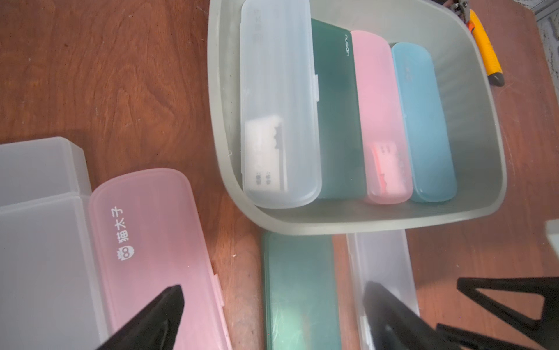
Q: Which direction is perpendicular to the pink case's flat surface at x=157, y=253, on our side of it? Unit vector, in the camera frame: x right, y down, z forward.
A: (0.38, -0.22, -0.90)
